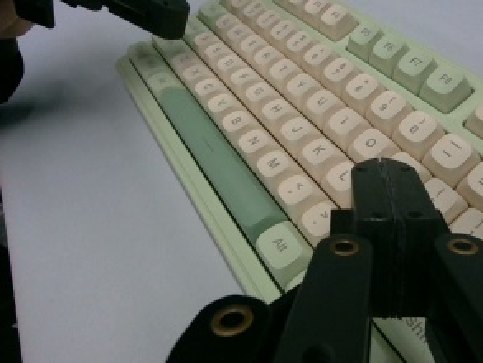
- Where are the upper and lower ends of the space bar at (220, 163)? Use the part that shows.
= (168, 88) and (269, 231)
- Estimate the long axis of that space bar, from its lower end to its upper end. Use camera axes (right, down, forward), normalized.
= x=-0.43, y=-0.61, z=0.67
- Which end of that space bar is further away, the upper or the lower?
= The upper end.
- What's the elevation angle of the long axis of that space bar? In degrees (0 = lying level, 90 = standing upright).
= 1°.
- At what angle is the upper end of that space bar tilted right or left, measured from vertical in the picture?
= 35° left.
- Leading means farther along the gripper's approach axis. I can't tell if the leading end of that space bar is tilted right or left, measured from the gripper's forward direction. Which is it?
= Left.
